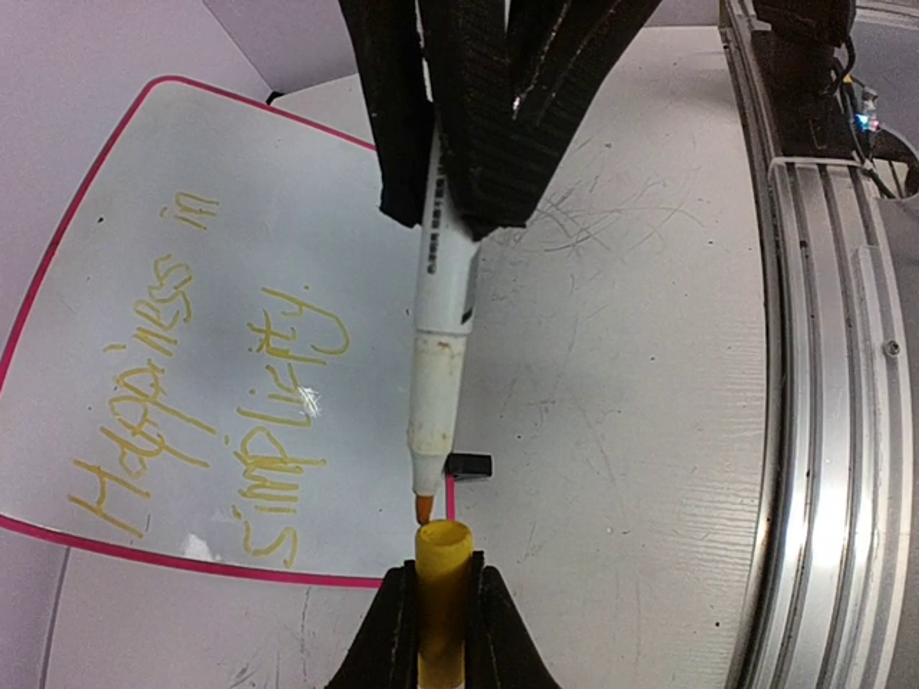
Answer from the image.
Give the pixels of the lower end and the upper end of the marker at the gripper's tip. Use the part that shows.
427,523 and 449,129

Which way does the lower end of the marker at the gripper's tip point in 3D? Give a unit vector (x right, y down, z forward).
[-0.06, 0.98, 0.19]

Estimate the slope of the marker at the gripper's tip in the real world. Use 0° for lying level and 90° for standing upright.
34°

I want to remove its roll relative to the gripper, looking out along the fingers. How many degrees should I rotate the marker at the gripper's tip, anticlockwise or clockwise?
turn it 4° anticlockwise

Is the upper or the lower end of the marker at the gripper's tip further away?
the lower end

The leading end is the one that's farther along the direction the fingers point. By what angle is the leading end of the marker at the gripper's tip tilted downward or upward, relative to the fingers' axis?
74° upward

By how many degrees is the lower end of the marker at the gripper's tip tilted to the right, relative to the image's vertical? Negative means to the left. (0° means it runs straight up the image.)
-3

